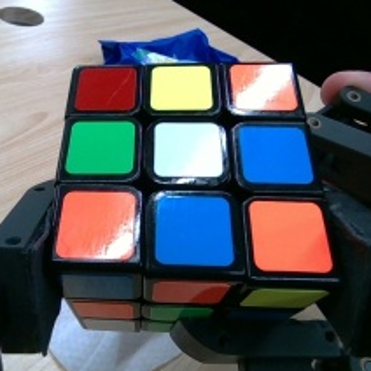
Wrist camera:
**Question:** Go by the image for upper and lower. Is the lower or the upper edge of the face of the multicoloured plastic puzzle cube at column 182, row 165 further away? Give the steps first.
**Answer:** Normal (right, down, forward): [0.07, -0.48, -0.87]
Result: upper

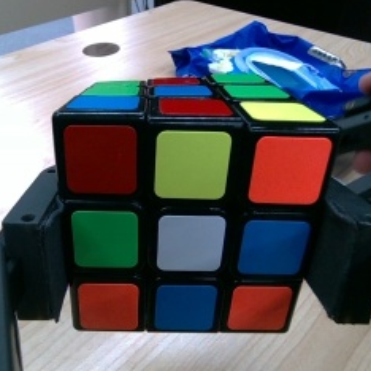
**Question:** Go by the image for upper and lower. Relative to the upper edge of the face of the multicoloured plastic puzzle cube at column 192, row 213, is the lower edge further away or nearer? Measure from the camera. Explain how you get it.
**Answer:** Normal (right, down, forward): [0.07, 0.38, -0.92]
Result: further away

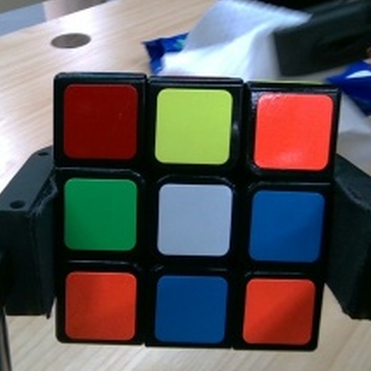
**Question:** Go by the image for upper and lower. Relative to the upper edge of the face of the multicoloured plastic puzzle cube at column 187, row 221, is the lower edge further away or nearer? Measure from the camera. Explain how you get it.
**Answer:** Normal (right, down, forward): [0.07, 0.19, -0.98]
Result: further away

